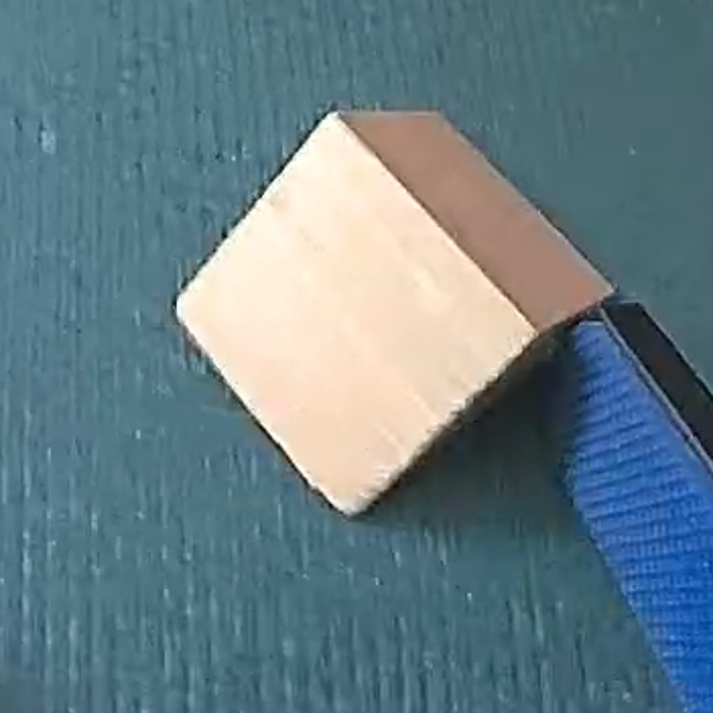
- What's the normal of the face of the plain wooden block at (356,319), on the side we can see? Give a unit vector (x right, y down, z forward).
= x=-0.46, y=0.22, z=-0.86
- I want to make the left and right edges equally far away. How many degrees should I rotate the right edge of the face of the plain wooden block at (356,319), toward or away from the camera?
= turn it 28° away from the camera
